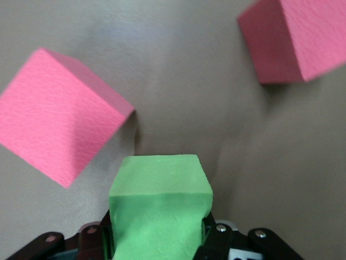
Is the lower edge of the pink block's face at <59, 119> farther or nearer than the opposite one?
Farther.
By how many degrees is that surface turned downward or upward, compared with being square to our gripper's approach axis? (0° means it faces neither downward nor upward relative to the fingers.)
Downward by 4°.
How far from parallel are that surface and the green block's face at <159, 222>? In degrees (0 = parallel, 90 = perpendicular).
4°.
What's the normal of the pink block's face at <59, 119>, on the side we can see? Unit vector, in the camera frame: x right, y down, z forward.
x=0.13, y=0.18, z=-0.97
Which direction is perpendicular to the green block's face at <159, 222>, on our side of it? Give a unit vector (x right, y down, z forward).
x=0.07, y=0.15, z=-0.99
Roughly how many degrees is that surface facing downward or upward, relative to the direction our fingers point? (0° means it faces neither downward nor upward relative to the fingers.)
Downward by 2°.
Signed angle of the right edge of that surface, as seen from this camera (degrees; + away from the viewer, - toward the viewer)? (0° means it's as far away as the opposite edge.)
1
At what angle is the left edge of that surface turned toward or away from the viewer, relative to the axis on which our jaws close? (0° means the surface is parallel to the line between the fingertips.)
Toward the viewer by 4°.
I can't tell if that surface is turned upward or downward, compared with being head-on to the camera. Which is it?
Downward.
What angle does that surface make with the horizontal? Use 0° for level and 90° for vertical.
3°.
